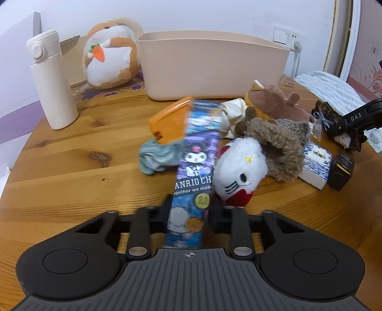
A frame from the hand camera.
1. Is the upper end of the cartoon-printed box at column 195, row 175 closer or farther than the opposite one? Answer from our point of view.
farther
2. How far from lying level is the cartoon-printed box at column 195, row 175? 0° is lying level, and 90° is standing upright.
26 deg
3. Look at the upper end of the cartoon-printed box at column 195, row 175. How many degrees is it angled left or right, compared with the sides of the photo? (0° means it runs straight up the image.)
11 deg right
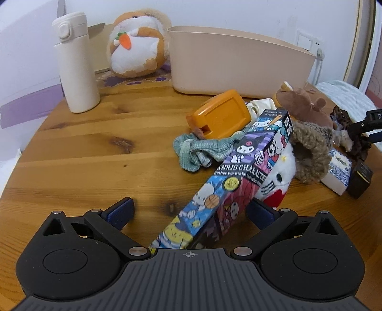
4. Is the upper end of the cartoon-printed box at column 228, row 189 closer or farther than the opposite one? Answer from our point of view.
farther
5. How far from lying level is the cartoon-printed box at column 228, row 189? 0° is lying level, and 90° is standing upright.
20 deg
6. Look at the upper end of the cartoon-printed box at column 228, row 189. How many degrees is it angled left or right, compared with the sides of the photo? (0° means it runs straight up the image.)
39 deg right
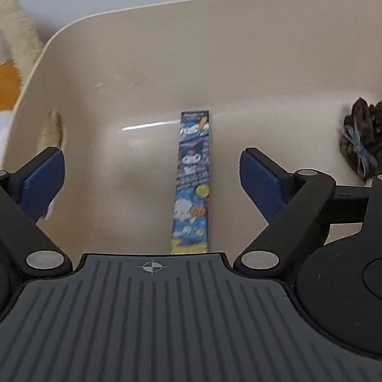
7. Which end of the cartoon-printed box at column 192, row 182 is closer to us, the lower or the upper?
the lower end
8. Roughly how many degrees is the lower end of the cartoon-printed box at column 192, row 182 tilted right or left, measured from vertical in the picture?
3 deg left
